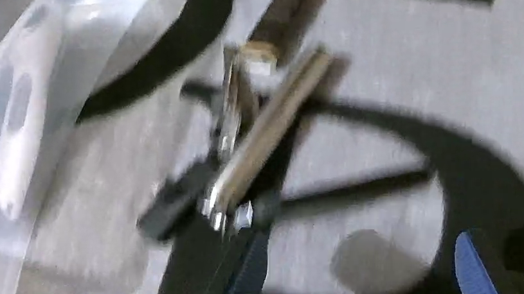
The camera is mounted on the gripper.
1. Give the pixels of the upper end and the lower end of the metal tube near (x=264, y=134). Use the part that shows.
(x=325, y=48) and (x=207, y=223)
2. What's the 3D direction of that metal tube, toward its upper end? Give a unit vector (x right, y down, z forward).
[0.50, -0.75, 0.43]
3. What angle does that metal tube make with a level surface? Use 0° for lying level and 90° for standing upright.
1°
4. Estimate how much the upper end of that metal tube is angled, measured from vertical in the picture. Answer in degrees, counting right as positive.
34
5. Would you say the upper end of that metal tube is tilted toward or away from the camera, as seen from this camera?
away from the camera
